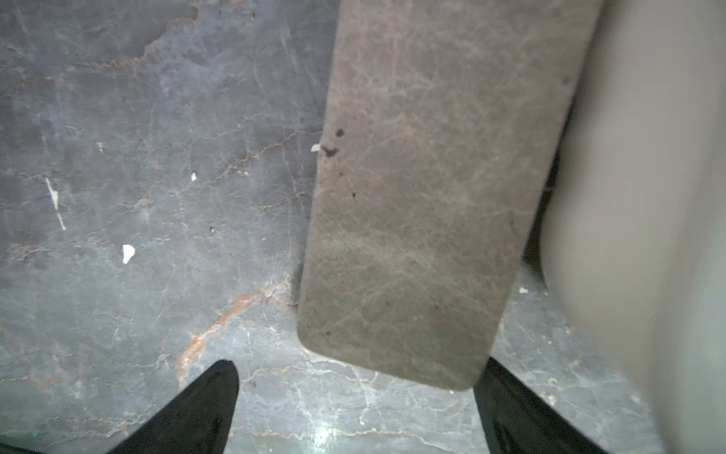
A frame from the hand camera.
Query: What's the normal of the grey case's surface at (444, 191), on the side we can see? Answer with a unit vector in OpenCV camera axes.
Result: [-0.12, 0.19, -0.97]
